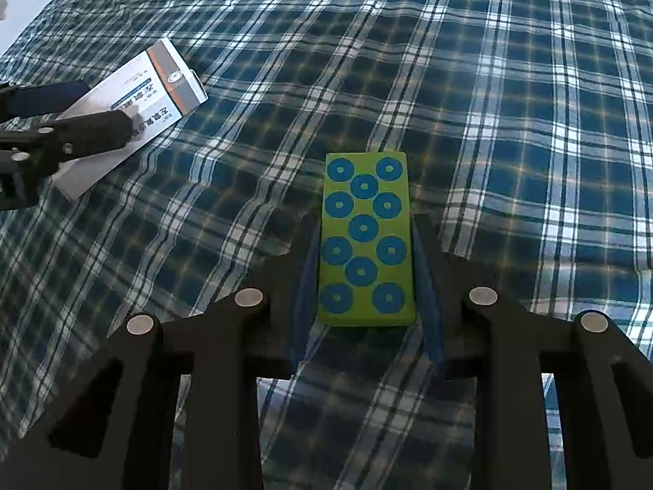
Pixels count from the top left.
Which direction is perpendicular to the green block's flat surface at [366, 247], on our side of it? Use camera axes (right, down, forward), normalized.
[-0.15, -0.29, -0.95]
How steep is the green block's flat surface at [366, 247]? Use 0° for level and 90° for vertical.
7 degrees.
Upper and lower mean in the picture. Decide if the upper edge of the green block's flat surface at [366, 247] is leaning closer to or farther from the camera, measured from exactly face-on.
Farther from the camera.
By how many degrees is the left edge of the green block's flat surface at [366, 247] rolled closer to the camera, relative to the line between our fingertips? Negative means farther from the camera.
-3
